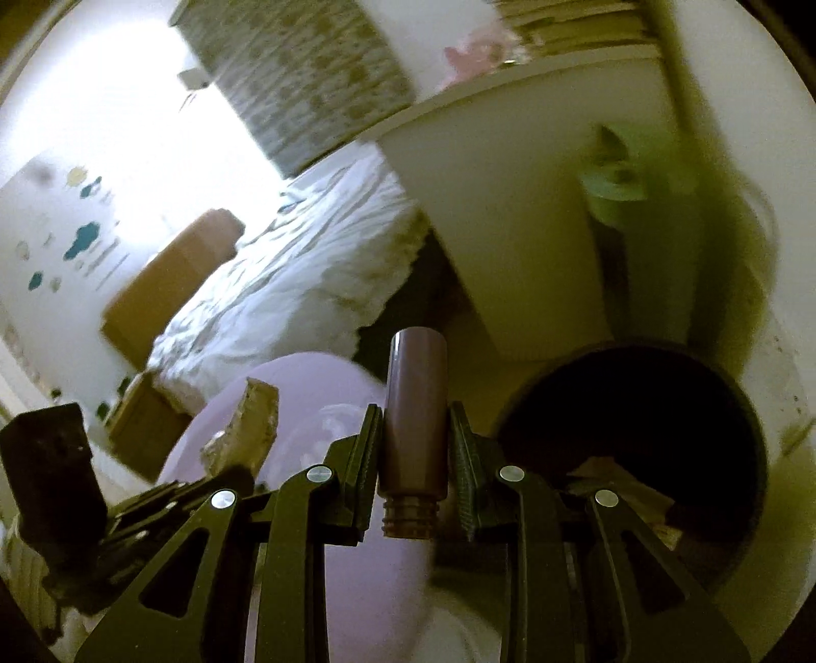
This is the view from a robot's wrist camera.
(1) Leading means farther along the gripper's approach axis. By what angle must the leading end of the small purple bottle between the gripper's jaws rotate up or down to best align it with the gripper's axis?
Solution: turn it 37° down
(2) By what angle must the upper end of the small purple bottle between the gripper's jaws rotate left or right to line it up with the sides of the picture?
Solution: turn it 3° left
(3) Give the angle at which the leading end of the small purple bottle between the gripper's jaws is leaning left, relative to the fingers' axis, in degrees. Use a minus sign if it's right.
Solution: -4
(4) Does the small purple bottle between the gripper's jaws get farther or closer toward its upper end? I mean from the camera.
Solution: farther
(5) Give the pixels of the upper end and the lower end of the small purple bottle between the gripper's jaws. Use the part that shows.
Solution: x=421, y=327 and x=409, y=538
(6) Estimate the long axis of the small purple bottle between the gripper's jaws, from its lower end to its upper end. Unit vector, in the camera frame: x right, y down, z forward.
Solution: [0.06, -0.76, 0.64]
